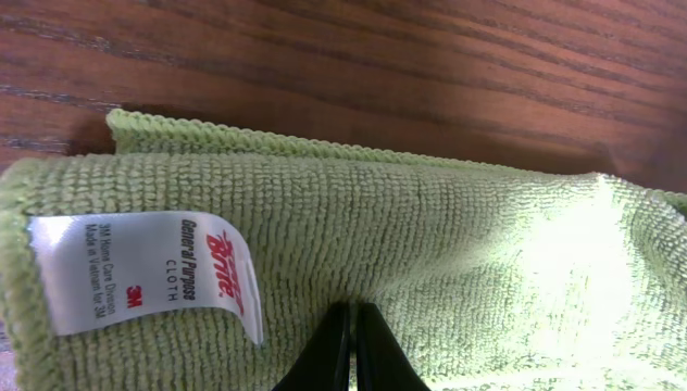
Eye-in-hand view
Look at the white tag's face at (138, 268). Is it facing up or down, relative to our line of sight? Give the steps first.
Normal (right, down, forward): x=0.33, y=0.22, z=-0.92
Result: Down.
